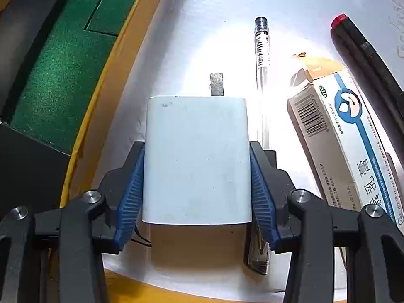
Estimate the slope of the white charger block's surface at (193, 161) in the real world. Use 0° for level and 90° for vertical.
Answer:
1°.
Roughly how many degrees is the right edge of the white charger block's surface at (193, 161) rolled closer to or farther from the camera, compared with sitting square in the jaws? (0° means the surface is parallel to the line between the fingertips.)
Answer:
1° closer.
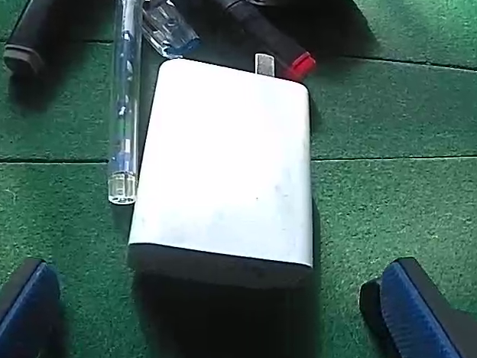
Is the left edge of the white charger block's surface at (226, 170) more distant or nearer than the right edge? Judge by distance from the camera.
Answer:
Nearer.
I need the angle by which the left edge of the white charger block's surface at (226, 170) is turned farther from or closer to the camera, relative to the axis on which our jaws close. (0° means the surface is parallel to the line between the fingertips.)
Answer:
10° closer.
